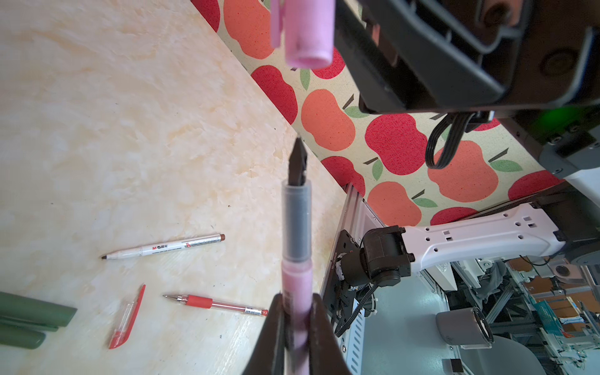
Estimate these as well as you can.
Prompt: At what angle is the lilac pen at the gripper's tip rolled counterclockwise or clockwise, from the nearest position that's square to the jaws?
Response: Counterclockwise by 1°.

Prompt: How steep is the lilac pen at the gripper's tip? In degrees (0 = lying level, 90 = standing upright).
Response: 37°.

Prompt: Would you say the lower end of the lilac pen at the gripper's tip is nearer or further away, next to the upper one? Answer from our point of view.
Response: Further away.

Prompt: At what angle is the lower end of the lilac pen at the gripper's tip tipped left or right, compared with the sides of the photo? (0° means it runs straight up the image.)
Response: Right by 1°.

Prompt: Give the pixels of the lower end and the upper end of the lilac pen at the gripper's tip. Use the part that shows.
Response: (298, 374) and (296, 137)

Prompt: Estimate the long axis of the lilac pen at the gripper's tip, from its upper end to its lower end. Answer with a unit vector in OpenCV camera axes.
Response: x=0.01, y=0.97, z=0.26

